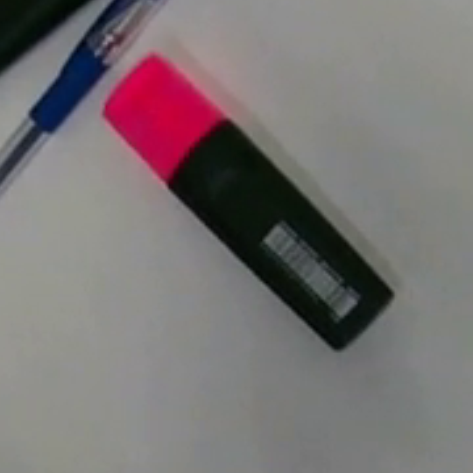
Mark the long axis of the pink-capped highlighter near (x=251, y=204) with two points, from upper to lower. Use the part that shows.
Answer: (x=130, y=76) and (x=367, y=327)
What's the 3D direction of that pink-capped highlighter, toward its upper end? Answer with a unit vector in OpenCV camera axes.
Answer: (-0.66, -0.70, 0.27)
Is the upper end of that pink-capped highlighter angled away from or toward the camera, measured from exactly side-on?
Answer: Away.
